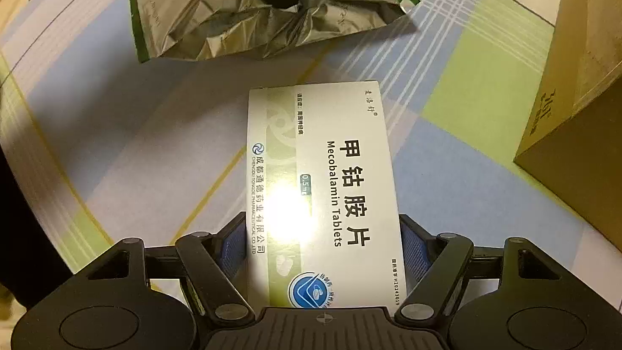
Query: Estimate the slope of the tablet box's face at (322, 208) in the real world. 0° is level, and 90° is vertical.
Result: 11 deg.
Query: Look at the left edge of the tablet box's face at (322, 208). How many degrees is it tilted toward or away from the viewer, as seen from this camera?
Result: 1 deg away from the viewer.
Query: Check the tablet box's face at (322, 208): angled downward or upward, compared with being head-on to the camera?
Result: Upward.
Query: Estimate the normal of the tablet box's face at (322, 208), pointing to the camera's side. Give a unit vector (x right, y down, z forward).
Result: [-0.04, -0.45, -0.89]
